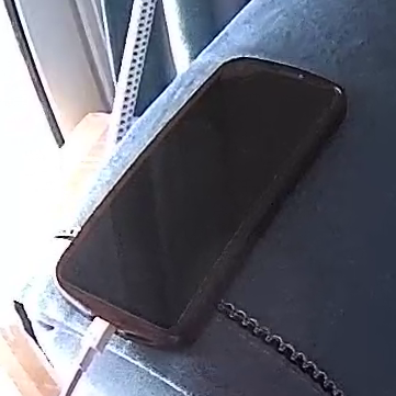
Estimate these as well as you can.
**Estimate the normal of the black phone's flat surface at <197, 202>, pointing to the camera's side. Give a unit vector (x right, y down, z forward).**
(-0.16, -0.69, -0.71)

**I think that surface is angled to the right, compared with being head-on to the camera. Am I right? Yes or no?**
no

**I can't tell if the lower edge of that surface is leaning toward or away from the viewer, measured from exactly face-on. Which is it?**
toward

